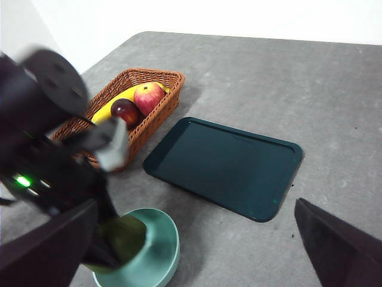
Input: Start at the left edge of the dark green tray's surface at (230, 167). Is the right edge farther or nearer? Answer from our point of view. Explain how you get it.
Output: Normal (right, down, forward): [-0.23, -0.68, -0.69]
Result: nearer
